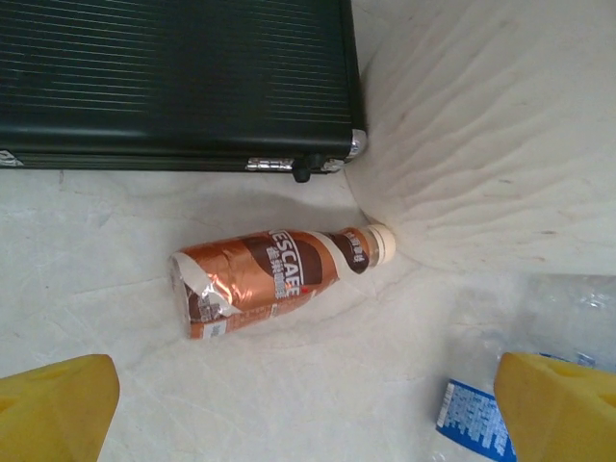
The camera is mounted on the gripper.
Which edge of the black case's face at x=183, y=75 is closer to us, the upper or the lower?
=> Lower
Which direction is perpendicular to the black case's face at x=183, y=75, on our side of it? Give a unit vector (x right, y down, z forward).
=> x=0.30, y=-0.15, z=-0.94
